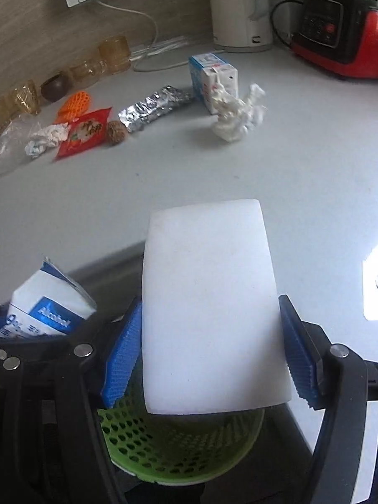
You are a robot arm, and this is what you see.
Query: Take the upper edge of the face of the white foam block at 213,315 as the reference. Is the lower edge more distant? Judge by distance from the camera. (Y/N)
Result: N
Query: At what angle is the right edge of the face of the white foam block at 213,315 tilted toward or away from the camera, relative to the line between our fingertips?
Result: 4 degrees toward
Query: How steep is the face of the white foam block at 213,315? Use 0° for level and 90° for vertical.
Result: 5 degrees
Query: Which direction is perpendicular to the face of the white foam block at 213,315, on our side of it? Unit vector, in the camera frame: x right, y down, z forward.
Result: (-0.14, -0.43, -0.89)
